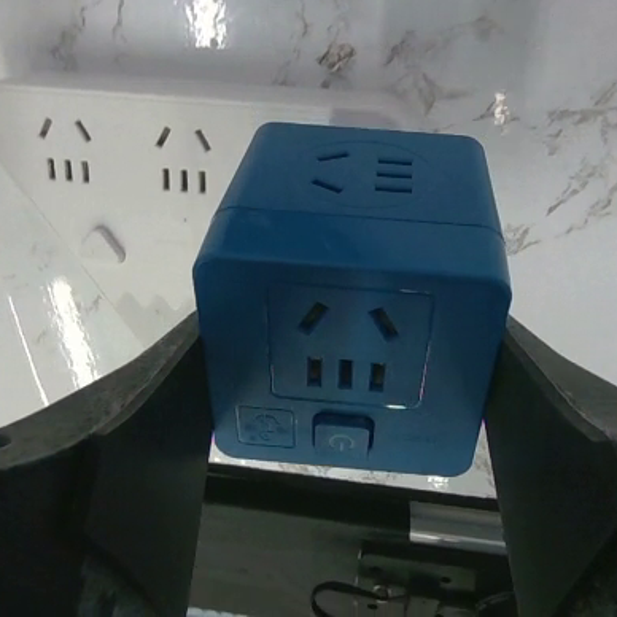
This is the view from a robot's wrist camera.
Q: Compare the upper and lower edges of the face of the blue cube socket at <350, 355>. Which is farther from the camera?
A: The lower edge
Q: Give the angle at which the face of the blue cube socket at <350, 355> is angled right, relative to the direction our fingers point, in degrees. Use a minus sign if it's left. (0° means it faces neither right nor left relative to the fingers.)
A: -4
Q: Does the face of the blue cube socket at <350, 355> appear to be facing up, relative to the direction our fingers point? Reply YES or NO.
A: YES
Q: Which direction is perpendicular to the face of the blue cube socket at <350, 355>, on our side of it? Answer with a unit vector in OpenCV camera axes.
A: x=-0.12, y=0.61, z=-0.78
